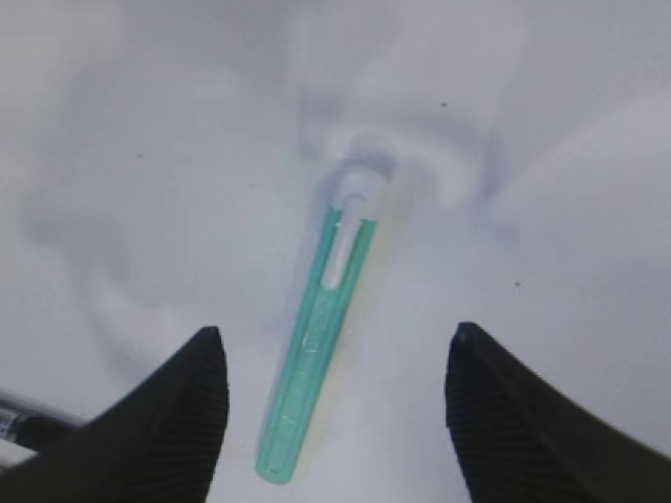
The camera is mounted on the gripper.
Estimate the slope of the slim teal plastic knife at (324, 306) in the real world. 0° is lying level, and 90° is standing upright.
3 degrees.
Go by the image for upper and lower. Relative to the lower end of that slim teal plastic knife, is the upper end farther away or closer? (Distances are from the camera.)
Closer.
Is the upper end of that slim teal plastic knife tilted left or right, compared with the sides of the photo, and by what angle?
17 degrees right.
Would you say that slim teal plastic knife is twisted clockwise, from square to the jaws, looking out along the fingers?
Yes.
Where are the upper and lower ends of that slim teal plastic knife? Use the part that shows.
(374, 148) and (269, 481)
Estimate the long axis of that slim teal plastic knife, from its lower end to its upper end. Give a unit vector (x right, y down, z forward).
[0.26, -0.85, -0.46]
